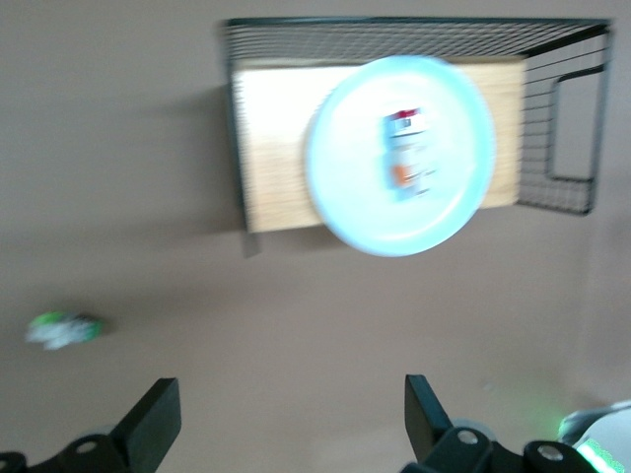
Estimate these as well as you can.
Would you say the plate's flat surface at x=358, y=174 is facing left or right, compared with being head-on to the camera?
right

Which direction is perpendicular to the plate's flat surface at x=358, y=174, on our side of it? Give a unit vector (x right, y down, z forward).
[0.20, 0.24, -0.95]

